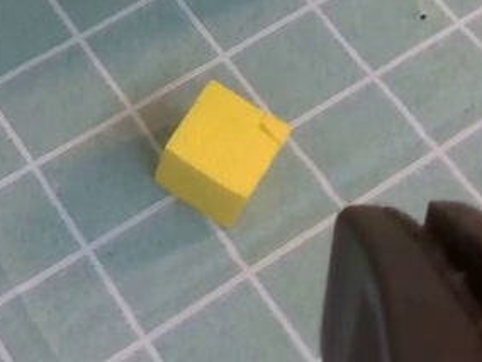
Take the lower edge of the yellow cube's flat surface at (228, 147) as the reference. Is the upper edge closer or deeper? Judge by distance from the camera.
deeper
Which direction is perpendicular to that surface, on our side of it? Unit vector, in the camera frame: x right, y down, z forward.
[0.19, -0.34, -0.92]
